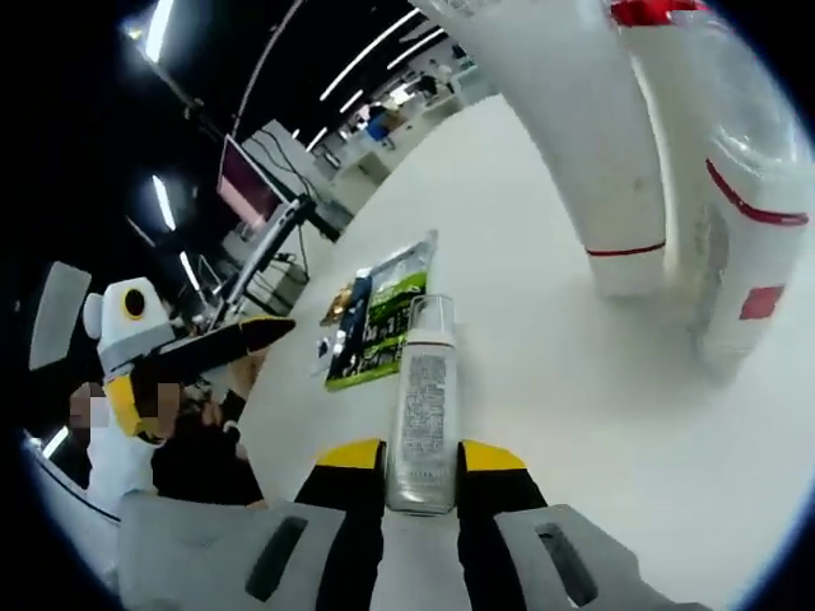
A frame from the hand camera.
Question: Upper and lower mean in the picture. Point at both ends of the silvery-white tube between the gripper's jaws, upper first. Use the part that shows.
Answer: 431,296 and 419,513

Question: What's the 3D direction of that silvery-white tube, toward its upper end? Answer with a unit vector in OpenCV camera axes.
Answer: (0.10, -0.66, 0.75)

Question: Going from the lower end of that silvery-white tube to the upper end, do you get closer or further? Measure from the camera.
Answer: further

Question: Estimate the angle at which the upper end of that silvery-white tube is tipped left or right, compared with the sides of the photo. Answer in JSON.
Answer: {"direction": "right", "degrees": 3}

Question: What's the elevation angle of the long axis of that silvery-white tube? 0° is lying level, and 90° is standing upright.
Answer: 5°

